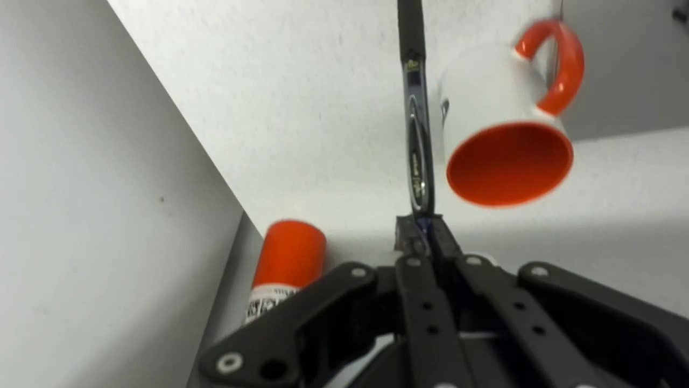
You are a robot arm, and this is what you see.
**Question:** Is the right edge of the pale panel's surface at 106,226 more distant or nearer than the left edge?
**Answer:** more distant

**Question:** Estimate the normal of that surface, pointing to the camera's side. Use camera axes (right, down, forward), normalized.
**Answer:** x=0.97, y=-0.03, z=-0.26

